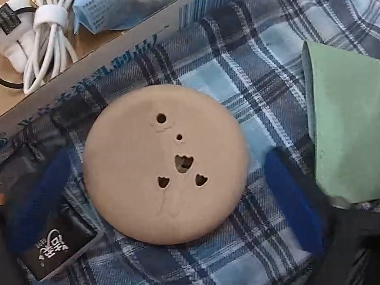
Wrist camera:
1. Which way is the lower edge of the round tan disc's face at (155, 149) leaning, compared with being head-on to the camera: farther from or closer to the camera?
closer
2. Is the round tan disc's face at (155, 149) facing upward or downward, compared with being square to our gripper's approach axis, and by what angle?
up by 41 degrees
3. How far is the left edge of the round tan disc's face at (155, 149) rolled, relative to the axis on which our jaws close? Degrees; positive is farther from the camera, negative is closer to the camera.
5
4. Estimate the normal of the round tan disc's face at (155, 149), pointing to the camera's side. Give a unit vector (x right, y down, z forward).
x=0.01, y=-0.20, z=-0.98
